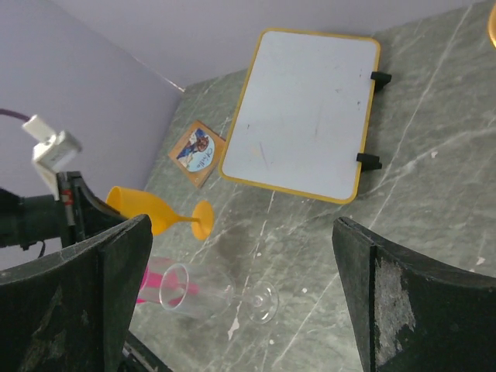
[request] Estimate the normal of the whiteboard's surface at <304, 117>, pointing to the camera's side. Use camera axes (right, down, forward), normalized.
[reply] [-0.15, -0.31, -0.94]
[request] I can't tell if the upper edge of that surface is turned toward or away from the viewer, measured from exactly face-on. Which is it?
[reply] away from the viewer
